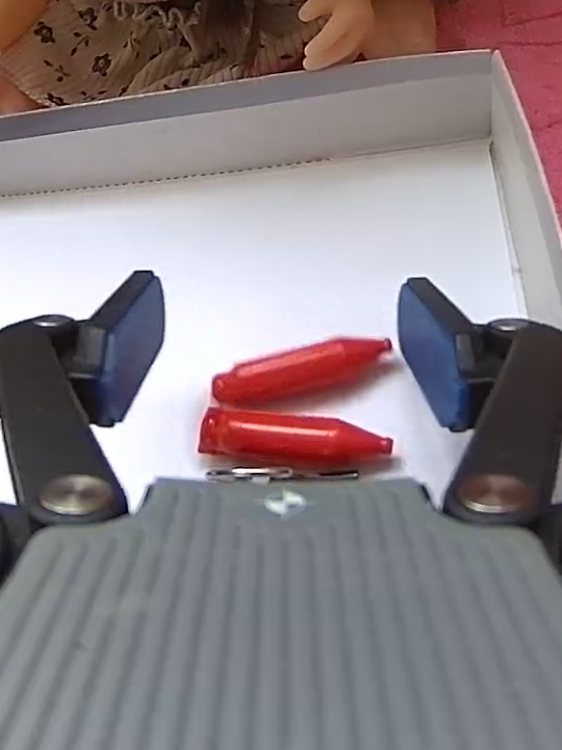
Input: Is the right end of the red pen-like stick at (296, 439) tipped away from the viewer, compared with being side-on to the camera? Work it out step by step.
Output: Ends: right (392, 447); left (200, 428)
Axis, left to right (right, down, forward): (0.97, 0.09, -0.23)
Result: No
